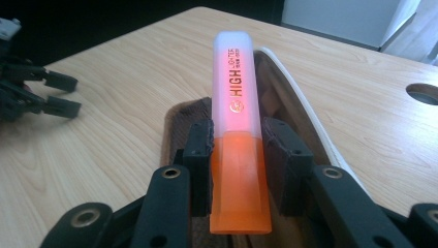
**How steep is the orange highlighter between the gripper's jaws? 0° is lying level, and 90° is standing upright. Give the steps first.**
Ends: upper (235,30); lower (240,234)
Axis, lower to upper (right, down, forward): (0.01, -0.91, 0.40)
Up: (-0.07, -0.71, -0.70)
Result: 22°

